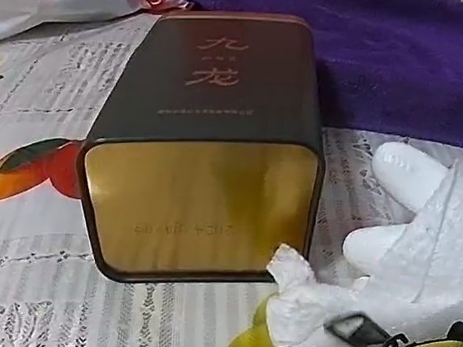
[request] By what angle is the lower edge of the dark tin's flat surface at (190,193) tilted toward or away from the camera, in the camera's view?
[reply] 39° away from the camera
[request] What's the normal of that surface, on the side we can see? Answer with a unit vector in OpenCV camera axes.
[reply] (-0.06, 0.59, -0.80)
